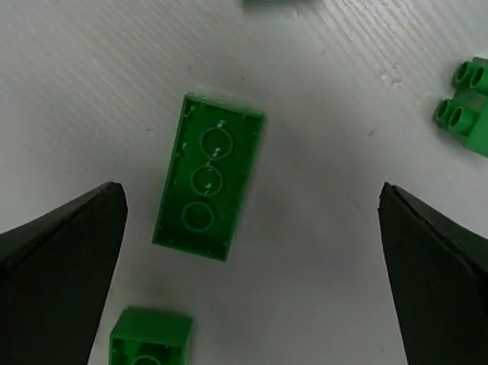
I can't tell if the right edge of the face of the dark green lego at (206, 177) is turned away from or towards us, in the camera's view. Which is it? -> towards
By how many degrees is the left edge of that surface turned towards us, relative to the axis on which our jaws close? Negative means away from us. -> -6
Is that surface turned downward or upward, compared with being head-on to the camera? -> down
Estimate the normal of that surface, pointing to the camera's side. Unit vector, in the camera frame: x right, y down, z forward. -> [-0.16, 0.28, -0.95]
